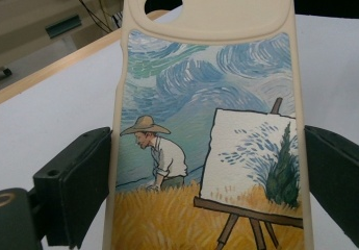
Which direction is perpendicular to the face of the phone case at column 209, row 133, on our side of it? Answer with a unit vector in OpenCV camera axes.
[-0.03, -0.19, -0.98]

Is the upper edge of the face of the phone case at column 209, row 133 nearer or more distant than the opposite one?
more distant

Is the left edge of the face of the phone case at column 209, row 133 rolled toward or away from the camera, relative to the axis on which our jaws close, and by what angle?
away from the camera by 1 deg

